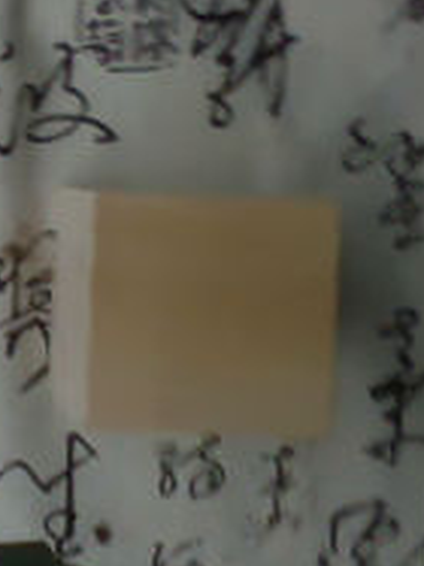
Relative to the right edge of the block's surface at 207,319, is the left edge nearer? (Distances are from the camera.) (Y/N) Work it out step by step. Normal (right, down, forward): x=0.27, y=0.12, z=-0.96
Result: Y
